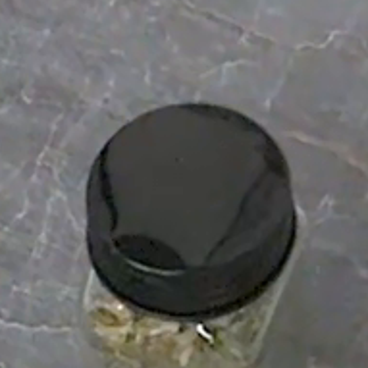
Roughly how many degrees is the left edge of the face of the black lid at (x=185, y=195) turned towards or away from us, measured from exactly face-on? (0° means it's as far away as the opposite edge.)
7° away from us.
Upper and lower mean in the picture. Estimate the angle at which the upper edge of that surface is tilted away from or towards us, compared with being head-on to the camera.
33° away from us.
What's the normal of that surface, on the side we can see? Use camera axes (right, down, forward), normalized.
(-0.10, -0.56, -0.83)
